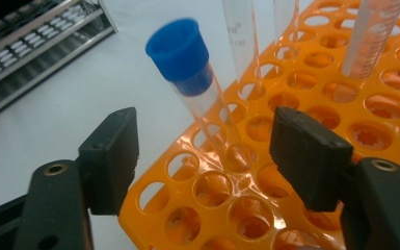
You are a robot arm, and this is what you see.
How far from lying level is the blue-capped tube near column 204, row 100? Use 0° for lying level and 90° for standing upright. 81 degrees
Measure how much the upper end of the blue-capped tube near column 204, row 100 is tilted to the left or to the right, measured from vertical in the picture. 27 degrees to the left
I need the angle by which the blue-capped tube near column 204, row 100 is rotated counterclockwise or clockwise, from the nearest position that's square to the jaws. 26 degrees counterclockwise
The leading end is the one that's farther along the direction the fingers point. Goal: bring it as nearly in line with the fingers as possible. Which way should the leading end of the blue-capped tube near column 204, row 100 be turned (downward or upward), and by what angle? Turn it 49 degrees upward
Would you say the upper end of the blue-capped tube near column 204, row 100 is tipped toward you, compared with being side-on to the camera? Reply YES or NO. YES
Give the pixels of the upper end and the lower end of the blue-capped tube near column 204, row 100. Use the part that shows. column 166, row 24 and column 240, row 172
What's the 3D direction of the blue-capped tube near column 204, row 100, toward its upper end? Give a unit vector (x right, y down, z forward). [-0.30, -0.48, -0.82]
